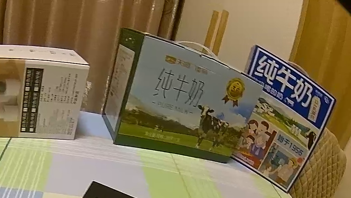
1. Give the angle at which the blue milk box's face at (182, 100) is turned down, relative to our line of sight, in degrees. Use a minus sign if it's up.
23
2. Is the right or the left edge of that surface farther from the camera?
right
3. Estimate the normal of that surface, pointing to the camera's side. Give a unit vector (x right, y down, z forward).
[0.42, 0.35, -0.84]
